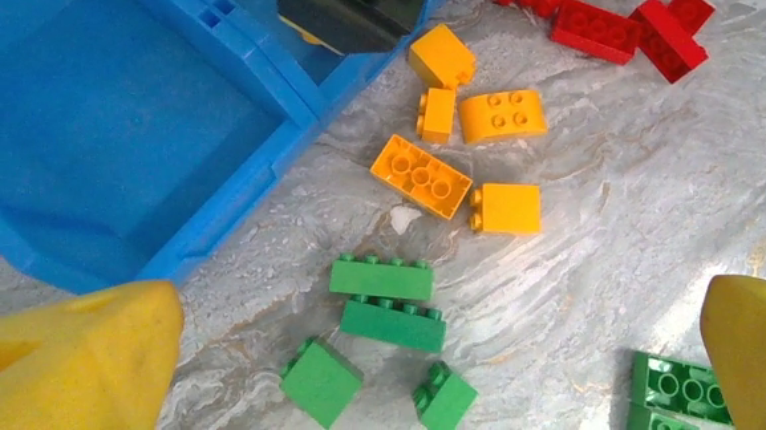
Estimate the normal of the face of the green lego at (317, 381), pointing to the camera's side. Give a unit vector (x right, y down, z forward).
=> (-0.01, -0.12, -0.99)
